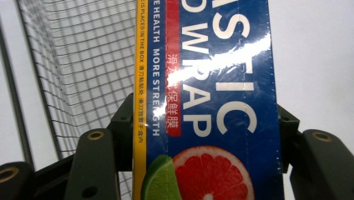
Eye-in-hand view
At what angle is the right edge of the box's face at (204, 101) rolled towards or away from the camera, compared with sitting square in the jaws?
towards by 1°
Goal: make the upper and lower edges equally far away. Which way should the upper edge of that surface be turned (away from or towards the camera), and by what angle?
turn it towards the camera by 7°
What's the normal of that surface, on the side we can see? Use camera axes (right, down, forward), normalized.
x=-0.02, y=-0.13, z=-0.99
